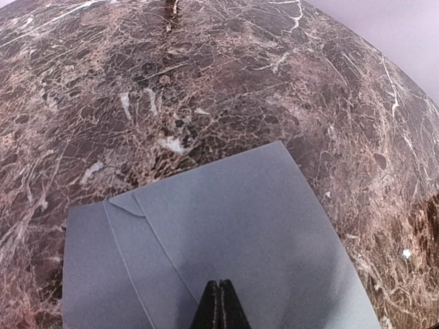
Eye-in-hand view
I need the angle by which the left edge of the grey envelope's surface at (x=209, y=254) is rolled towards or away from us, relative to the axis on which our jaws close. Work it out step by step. Normal (right, down, forward): (0.23, -0.48, -0.85)
Line between the fingertips: (1.00, -0.02, 0.01)
Result: 13° towards.
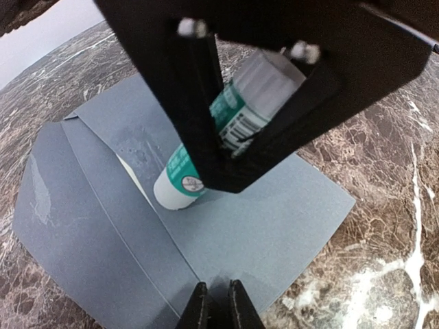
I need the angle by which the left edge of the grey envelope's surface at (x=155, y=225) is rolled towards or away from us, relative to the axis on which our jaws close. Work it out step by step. Normal (right, down, forward): (-0.08, -0.61, -0.79)
Line between the fingertips: (1.00, -0.02, 0.01)
Result: 4° away.
